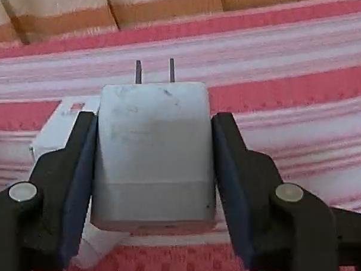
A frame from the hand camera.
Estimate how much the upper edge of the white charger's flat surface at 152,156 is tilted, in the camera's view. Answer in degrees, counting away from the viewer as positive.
18
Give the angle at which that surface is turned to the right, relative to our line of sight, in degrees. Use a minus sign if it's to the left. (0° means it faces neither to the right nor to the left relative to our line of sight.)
-5
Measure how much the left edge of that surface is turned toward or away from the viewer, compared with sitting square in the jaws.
5 degrees away
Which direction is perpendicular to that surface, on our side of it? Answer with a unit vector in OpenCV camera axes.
(-0.01, -0.35, -0.93)
